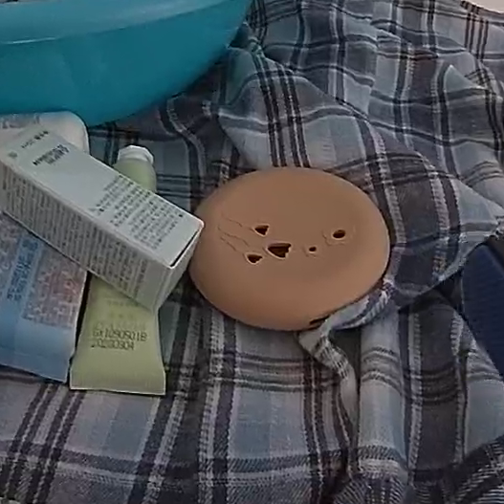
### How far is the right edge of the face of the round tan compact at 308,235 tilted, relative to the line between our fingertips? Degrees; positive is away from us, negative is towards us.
-4

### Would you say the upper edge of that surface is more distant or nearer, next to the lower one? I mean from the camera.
More distant.

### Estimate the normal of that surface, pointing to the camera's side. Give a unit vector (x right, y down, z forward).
(-0.01, -0.64, -0.77)

